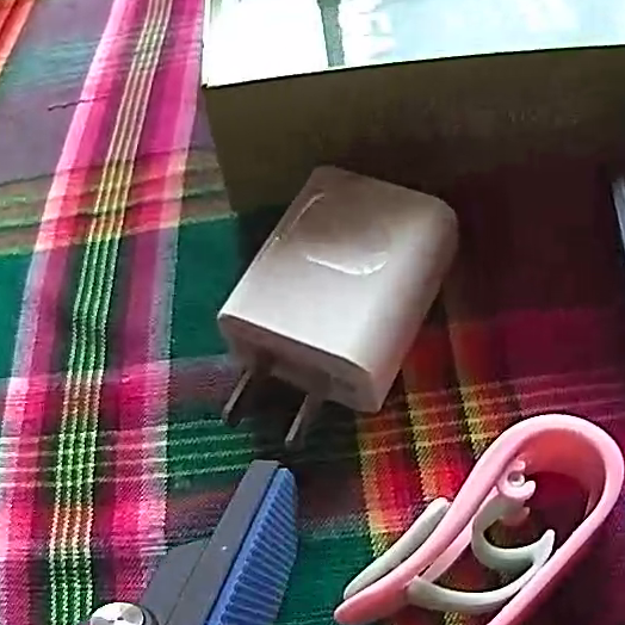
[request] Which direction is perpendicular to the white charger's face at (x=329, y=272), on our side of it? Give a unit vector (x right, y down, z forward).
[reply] (-0.16, -0.54, -0.83)
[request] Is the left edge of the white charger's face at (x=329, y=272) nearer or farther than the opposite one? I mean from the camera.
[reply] farther
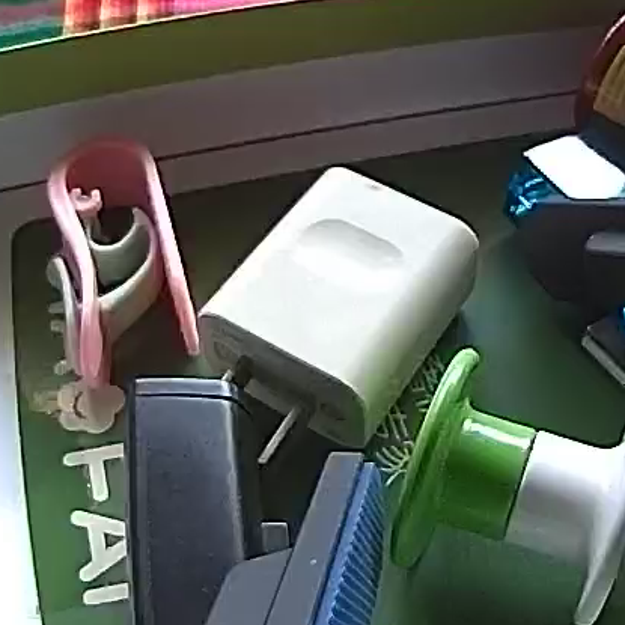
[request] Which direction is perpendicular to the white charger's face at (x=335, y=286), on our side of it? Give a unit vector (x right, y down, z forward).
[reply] (-0.02, -0.60, -0.80)
